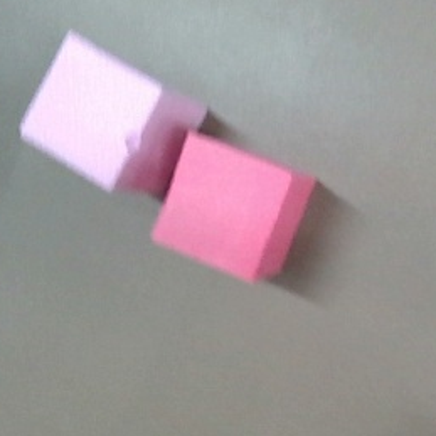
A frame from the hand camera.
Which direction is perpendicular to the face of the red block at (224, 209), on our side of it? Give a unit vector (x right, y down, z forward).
x=-0.35, y=0.01, z=-0.94

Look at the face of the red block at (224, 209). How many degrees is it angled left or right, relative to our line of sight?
20 degrees left

